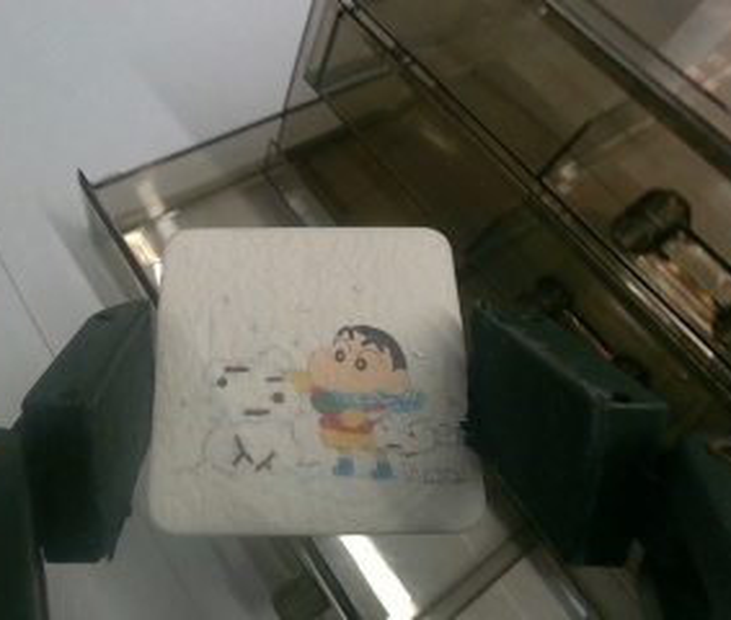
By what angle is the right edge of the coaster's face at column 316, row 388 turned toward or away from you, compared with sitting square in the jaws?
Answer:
toward me by 1 deg
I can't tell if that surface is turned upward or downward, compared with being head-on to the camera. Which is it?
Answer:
upward
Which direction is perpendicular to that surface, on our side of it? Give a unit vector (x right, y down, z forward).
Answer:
x=0.16, y=-0.35, z=-0.92
